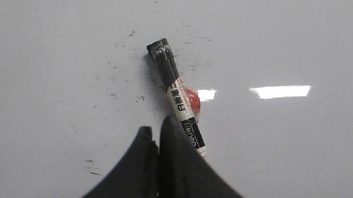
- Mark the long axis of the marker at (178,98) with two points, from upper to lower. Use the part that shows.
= (156,41) and (202,157)
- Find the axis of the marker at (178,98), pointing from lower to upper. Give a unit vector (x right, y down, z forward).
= [-0.37, -0.93, 0.04]
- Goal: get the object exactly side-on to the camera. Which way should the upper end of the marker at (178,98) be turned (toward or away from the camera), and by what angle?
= Turn it toward the camera by 3°.
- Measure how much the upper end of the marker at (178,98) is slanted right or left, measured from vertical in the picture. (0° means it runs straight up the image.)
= Left by 22°.
